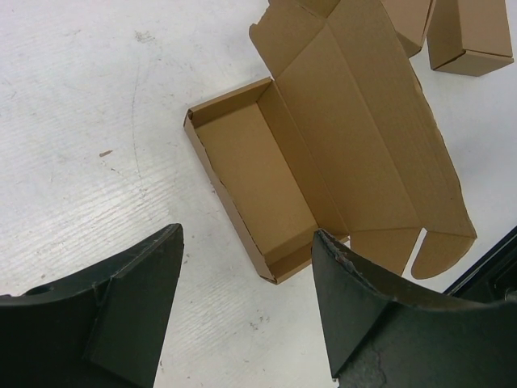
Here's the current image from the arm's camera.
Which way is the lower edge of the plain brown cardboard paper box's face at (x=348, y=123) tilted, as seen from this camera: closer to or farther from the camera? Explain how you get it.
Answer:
Normal (right, down, forward): x=-0.82, y=0.45, z=-0.36
Result: Farther
